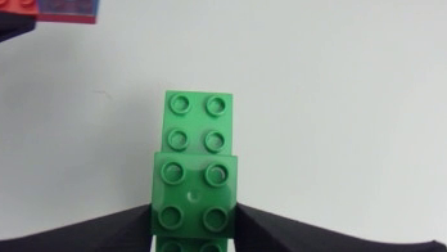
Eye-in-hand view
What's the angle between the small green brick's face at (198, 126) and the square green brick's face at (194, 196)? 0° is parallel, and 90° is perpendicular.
9 degrees

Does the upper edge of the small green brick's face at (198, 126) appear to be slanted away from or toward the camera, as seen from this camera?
away

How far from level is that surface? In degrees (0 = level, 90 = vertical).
7 degrees

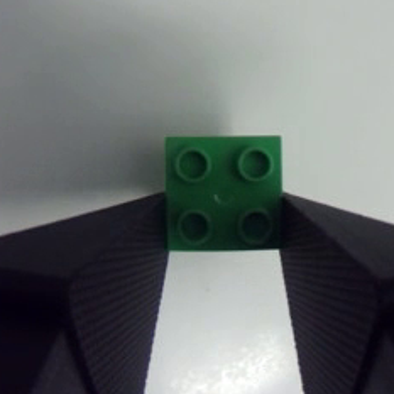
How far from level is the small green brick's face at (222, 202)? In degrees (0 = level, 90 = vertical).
17 degrees

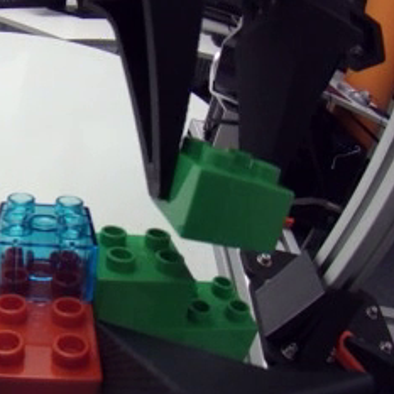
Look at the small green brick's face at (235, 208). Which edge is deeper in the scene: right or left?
right

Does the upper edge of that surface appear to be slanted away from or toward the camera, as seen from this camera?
toward

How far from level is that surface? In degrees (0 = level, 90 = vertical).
69 degrees

